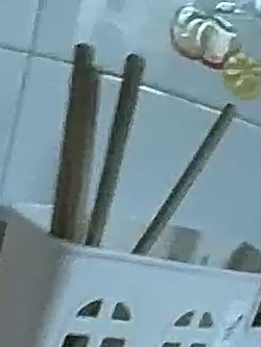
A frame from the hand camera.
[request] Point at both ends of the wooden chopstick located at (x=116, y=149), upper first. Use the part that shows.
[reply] (x=137, y=53) and (x=91, y=246)
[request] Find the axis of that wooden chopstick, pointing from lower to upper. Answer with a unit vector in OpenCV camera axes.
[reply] (0.23, -0.76, -0.61)
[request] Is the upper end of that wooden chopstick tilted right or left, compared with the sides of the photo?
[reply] Right.
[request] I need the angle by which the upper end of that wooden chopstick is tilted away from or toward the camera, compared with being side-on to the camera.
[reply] 37° toward the camera.
